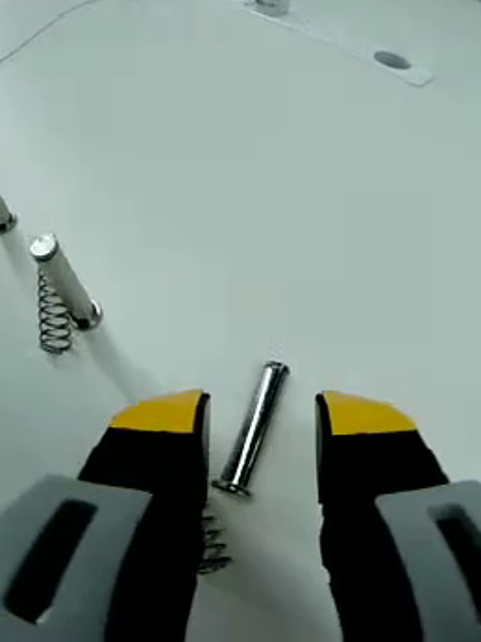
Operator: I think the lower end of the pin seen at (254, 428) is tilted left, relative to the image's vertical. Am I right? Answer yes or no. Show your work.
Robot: Ends: lower (231, 493); upper (277, 361)
Result: Yes
